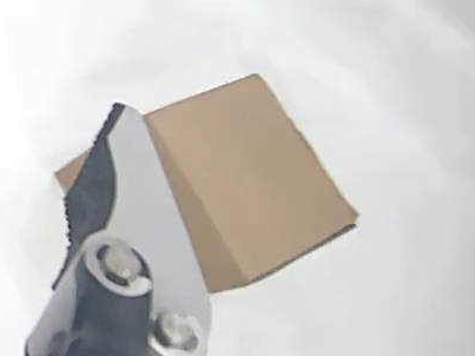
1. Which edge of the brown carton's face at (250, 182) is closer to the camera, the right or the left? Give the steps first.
Normal (right, down, forward): x=0.66, y=-0.35, z=-0.66
Result: the left edge
